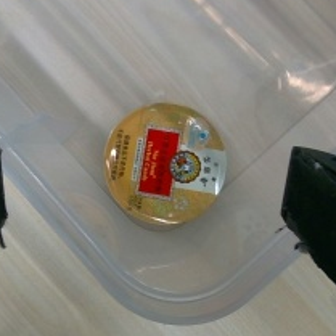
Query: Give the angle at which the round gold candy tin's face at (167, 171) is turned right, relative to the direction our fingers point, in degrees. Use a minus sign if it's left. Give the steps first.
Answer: Normal (right, down, forward): x=0.11, y=0.06, z=-0.99
Fingers: x=-0.15, y=-0.37, z=0.92
Result: -3
